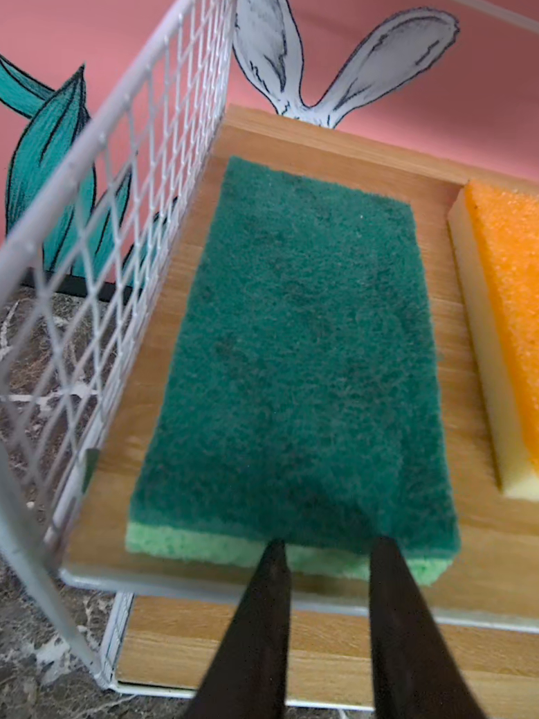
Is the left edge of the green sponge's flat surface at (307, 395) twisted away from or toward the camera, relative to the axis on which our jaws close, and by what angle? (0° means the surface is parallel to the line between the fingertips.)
toward by 11°
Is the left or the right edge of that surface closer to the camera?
left
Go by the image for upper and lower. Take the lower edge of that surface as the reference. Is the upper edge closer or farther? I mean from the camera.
farther
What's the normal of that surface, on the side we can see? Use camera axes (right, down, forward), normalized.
[0.10, -0.56, -0.82]
